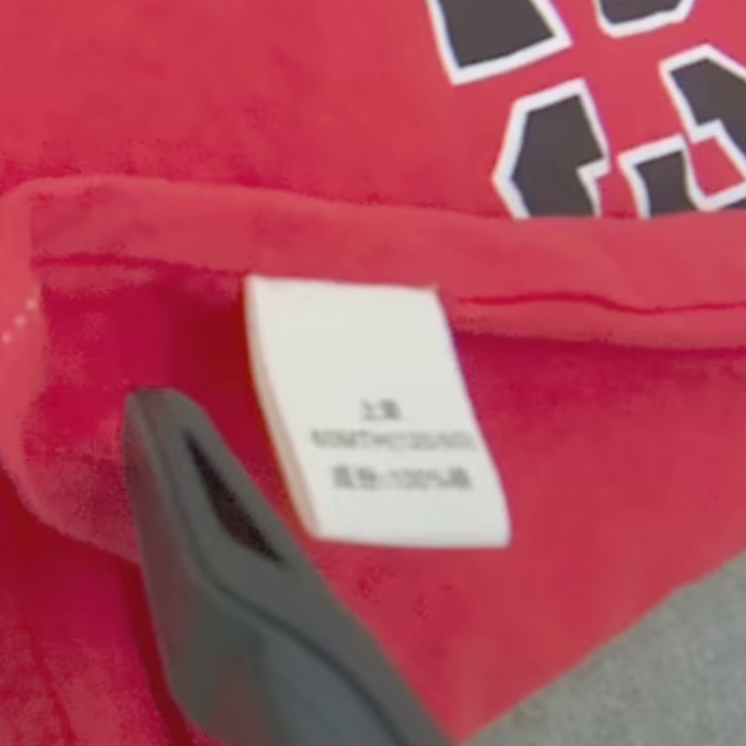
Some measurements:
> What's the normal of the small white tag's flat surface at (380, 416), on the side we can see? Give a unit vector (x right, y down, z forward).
x=0.54, y=-0.48, z=-0.69
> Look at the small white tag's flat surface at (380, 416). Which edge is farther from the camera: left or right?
The right edge.
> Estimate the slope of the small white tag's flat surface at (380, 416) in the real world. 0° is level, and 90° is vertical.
18°.
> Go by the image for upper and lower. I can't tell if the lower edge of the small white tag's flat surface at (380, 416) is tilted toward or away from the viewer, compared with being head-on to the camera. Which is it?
Toward the viewer.
